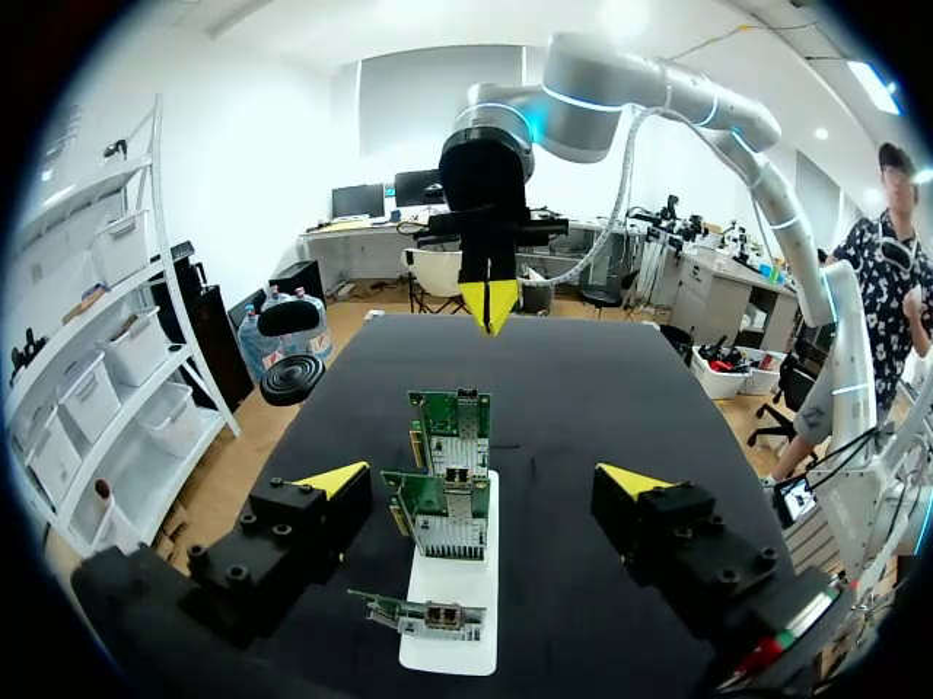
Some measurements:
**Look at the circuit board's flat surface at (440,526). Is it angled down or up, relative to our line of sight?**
down

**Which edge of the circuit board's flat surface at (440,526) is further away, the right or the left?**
left

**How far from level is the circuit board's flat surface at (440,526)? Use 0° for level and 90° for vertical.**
86°

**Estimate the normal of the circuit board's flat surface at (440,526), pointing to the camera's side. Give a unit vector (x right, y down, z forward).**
[-0.09, 0.46, -0.88]

